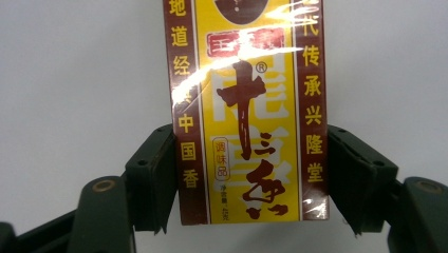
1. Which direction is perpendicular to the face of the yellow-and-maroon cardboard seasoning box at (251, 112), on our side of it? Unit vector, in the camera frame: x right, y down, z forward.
x=-0.06, y=0.13, z=-0.99
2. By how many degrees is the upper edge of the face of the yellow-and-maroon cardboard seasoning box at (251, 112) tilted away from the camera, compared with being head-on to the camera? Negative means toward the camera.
-4
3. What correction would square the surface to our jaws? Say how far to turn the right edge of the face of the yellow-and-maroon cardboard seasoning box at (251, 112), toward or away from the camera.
turn it 3 degrees away from the camera
